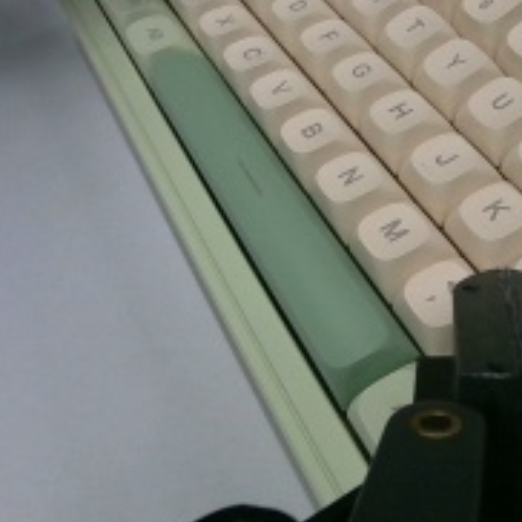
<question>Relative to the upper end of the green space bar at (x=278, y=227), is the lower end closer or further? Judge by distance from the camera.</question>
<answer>closer</answer>
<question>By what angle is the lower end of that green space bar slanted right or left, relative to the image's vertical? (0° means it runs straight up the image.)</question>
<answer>right by 33 deg</answer>
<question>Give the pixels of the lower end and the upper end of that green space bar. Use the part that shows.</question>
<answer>(x=380, y=382) and (x=163, y=50)</answer>
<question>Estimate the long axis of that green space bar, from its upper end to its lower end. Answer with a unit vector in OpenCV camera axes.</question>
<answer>(0.38, 0.65, -0.65)</answer>
